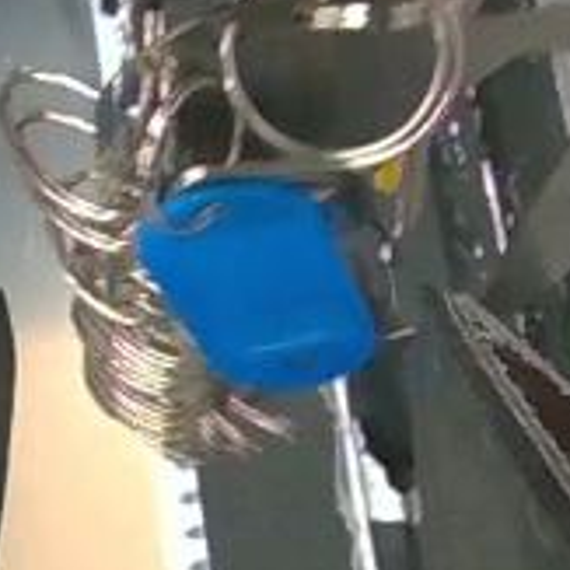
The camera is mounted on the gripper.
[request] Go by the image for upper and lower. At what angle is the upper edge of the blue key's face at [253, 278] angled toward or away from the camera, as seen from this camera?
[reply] 42° toward
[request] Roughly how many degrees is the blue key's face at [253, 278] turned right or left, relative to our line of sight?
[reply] 8° right
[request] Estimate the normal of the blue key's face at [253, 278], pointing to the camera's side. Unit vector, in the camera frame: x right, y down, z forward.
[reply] (0.13, 0.66, -0.74)
